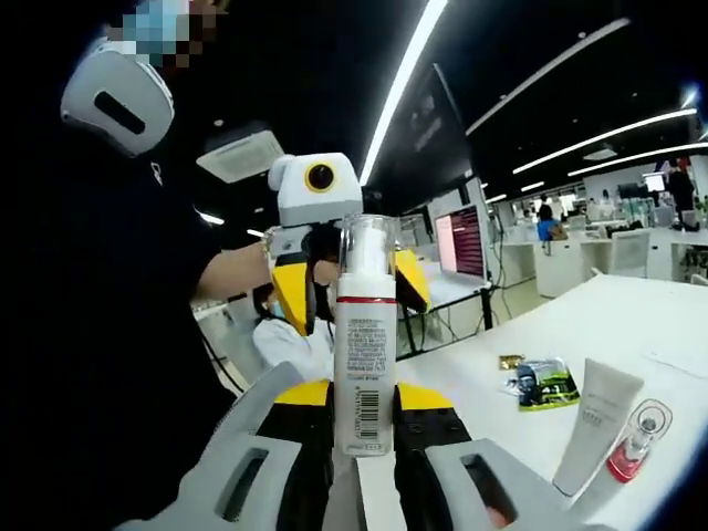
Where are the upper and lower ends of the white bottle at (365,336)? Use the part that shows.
(367,215) and (363,456)
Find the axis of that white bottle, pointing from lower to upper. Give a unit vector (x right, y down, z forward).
[0.03, -0.96, 0.28]
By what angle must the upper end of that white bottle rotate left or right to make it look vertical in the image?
turn it left by 1°
